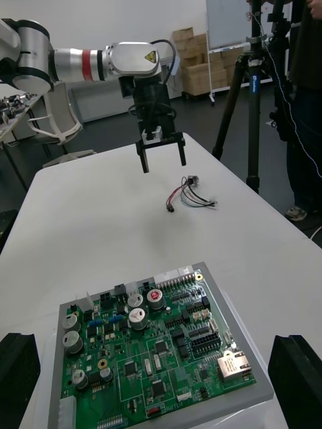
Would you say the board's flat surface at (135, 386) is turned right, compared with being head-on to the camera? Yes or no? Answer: no
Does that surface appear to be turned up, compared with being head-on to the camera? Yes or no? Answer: yes
